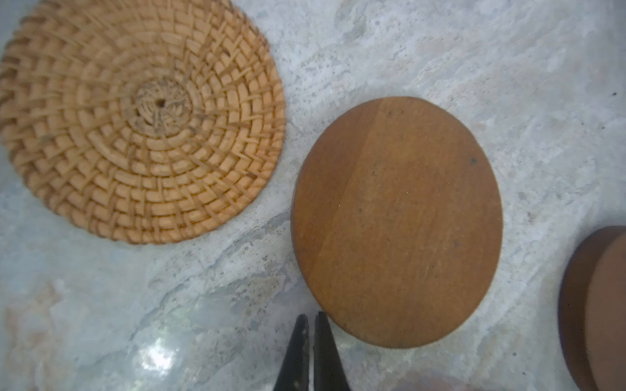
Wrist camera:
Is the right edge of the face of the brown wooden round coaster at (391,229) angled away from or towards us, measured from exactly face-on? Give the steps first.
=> Normal (right, down, forward): x=0.19, y=-0.09, z=-0.98
Result: away from us
